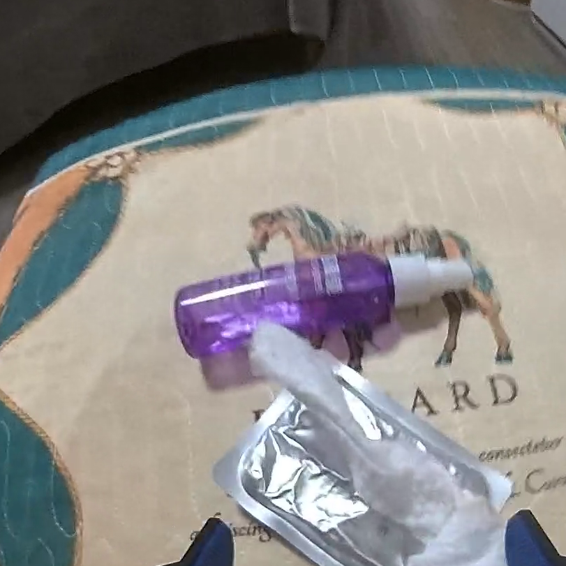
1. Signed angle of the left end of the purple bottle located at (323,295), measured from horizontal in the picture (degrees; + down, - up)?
9
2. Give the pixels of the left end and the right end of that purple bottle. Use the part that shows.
(176,324) and (472,275)
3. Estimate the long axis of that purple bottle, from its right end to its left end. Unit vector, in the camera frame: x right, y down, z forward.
x=-0.99, y=0.17, z=-0.03
